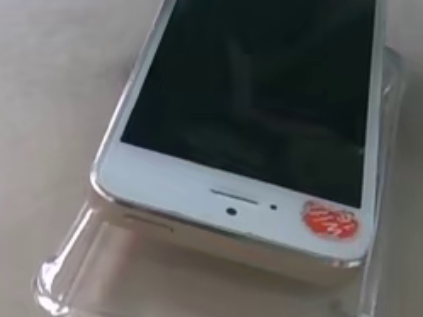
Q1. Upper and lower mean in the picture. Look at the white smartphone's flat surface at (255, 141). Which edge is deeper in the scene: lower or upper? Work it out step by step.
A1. Normal (right, down, forward): [0.19, -0.77, -0.61]
Result: the upper edge

